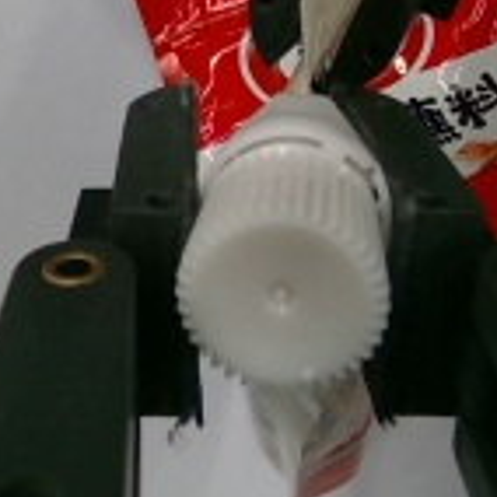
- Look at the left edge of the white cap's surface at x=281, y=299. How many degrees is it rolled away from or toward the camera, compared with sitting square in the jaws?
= away by 5 degrees
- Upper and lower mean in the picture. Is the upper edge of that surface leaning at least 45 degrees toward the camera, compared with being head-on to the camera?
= no
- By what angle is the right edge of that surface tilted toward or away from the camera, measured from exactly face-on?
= away by 2 degrees
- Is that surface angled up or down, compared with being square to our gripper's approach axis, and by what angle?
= up by 8 degrees
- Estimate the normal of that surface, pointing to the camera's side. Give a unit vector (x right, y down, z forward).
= (0.00, 0.34, -0.94)
